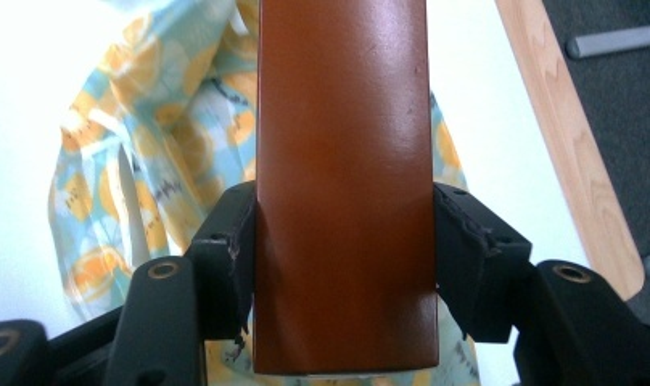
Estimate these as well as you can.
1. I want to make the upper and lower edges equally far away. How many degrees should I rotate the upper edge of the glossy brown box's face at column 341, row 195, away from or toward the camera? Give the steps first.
Normal (right, down, forward): [0.06, -0.13, -0.99]
Result: Turn it toward the camera by 7°.
